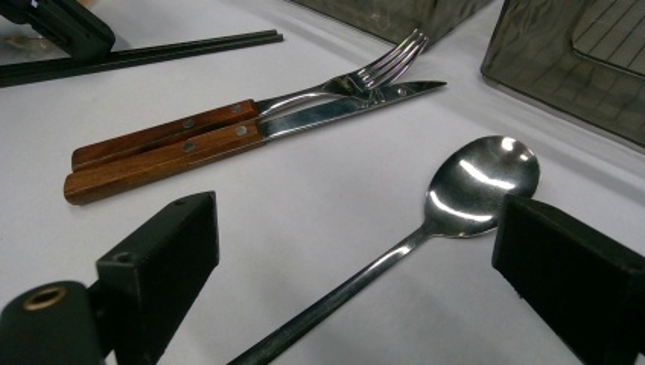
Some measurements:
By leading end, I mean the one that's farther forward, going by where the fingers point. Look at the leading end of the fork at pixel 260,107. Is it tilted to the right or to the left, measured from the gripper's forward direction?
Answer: Right
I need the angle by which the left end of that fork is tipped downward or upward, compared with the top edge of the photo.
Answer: 15° down
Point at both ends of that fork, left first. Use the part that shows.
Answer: 68,161 and 432,61
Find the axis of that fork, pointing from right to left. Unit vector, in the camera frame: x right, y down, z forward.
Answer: x=-0.93, y=0.31, z=-0.19
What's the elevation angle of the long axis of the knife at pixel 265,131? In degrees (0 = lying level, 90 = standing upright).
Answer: 2°
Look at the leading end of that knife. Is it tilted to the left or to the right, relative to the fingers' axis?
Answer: Right
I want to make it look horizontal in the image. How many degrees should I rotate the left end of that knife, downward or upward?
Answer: Turn it 17° up
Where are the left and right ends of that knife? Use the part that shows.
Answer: 62,191 and 444,78
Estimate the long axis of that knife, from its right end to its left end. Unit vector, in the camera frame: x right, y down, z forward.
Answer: x=-0.93, y=0.31, z=-0.18
